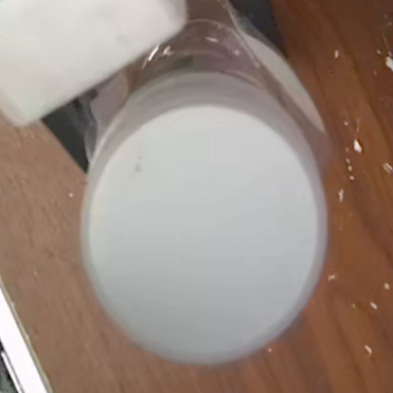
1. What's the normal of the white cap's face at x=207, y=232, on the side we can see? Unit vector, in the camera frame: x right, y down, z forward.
[0.02, 0.36, -0.93]
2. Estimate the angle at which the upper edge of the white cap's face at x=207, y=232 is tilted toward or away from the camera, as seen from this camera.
24° toward the camera
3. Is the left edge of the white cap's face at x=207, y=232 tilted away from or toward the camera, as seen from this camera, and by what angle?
2° toward the camera
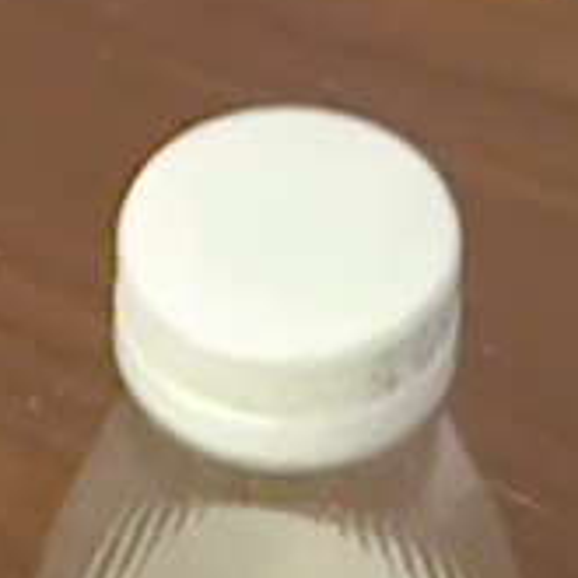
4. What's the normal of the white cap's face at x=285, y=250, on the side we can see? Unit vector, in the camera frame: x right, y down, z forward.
[-0.03, -0.68, -0.73]
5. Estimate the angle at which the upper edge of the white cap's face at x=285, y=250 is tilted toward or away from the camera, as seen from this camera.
44° away from the camera
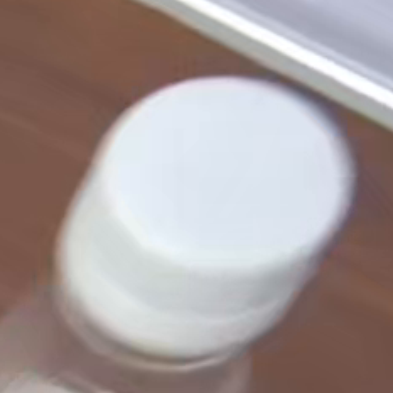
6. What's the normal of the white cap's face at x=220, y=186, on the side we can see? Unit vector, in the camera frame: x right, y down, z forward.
[0.18, -0.57, -0.80]
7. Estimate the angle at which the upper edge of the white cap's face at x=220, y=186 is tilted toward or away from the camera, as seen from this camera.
36° away from the camera
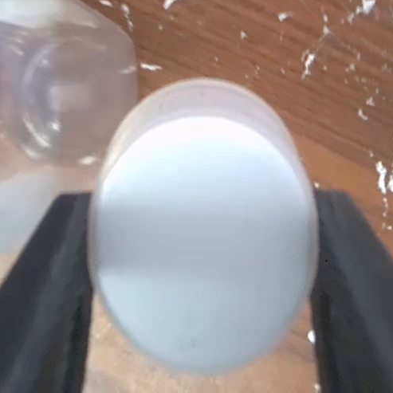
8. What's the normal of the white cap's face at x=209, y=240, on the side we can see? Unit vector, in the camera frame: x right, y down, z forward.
[0.03, 0.40, -0.91]
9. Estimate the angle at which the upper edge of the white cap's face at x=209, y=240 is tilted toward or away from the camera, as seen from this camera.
27° toward the camera
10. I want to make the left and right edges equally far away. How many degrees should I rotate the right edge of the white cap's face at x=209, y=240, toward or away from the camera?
Turn it 3° toward the camera
